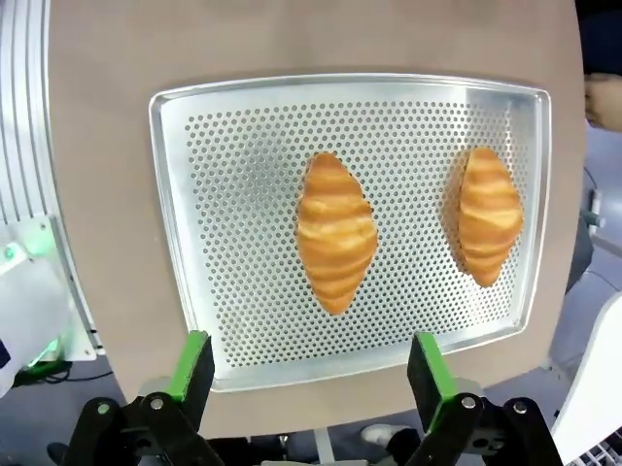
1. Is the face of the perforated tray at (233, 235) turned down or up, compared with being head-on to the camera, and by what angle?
down by 17°
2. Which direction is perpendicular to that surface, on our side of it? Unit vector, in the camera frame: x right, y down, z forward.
[0.14, 0.29, -0.95]
